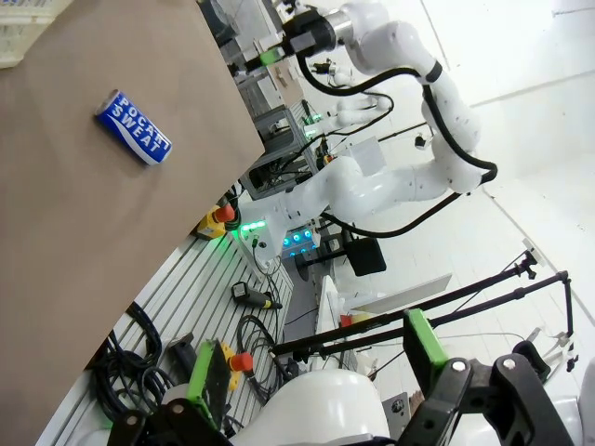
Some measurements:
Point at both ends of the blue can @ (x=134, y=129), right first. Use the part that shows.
(x=165, y=158) and (x=105, y=99)

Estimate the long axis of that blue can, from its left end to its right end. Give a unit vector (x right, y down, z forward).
[0.38, 0.48, 0.79]

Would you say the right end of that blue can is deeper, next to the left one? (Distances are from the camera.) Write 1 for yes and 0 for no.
1

